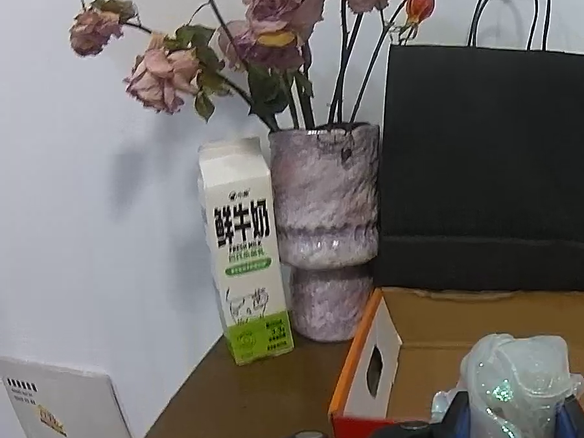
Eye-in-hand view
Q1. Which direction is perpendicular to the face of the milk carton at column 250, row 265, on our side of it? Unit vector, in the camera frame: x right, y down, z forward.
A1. x=0.28, y=0.18, z=-0.94

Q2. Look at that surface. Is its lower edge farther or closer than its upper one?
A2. farther

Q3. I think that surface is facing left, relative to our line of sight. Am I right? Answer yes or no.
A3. no

